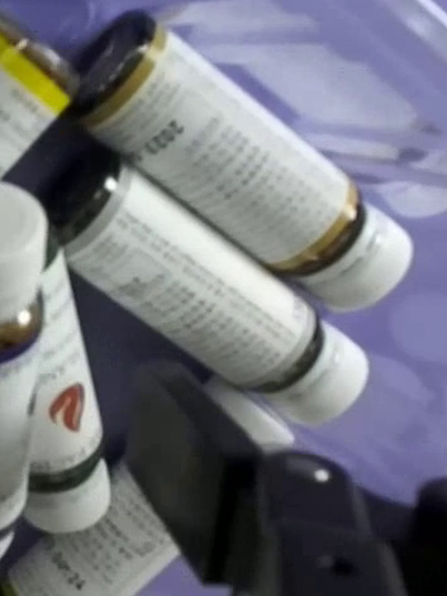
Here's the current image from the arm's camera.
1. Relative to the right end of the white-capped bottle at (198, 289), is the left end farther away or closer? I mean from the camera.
closer
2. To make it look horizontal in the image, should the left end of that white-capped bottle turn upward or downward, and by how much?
turn it 39° down
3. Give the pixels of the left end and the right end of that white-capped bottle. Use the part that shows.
(64, 180) and (347, 409)
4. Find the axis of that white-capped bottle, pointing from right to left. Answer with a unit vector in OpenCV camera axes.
x=-0.62, y=-0.55, z=-0.56
